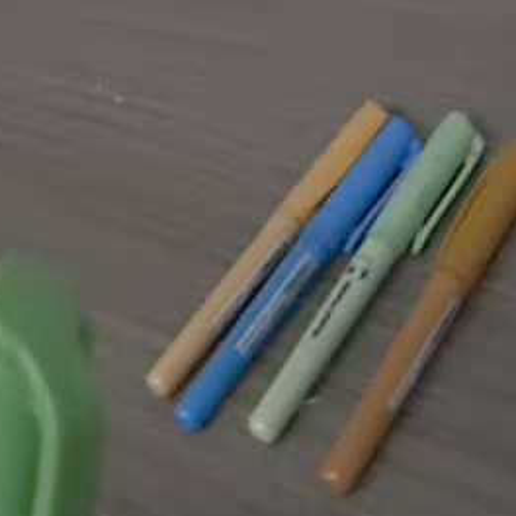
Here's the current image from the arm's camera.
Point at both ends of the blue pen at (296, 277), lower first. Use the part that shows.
(182, 425) and (413, 125)

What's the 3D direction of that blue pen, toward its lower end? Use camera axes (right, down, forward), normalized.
(-0.58, 0.72, -0.37)

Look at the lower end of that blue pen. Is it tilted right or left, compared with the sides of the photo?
Left.

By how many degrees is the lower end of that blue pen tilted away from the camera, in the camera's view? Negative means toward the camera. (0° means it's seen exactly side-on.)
-23

